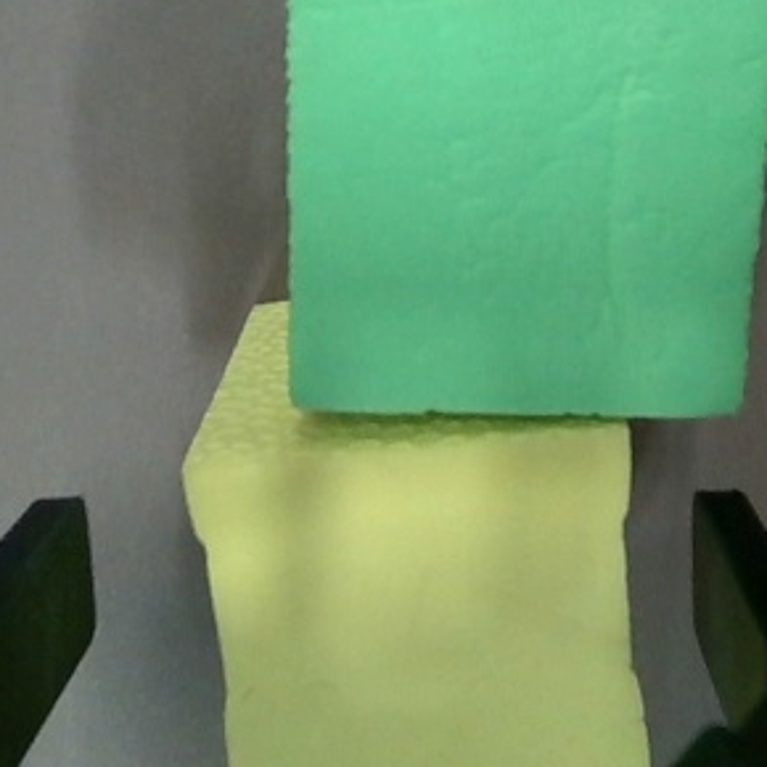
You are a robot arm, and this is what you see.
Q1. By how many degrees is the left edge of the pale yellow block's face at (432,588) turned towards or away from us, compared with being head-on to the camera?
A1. 0°

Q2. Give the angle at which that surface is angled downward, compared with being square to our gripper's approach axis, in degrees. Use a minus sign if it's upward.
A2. 3

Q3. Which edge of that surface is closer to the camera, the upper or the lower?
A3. upper

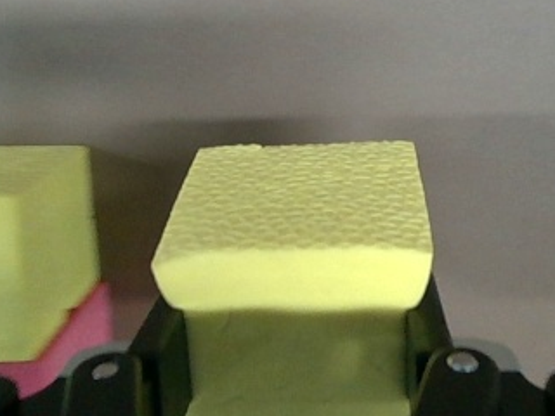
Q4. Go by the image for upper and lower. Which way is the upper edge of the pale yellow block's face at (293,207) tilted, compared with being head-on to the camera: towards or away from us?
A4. away

